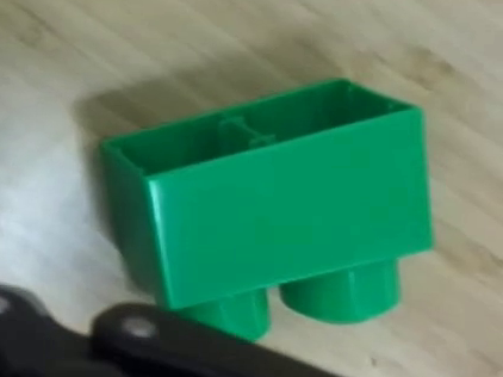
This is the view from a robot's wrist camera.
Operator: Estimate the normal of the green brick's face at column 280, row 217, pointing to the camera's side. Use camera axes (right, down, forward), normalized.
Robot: (0.40, 0.32, -0.86)
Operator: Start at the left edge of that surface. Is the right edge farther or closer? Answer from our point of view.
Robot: farther
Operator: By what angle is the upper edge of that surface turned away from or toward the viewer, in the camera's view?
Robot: 23° toward the viewer
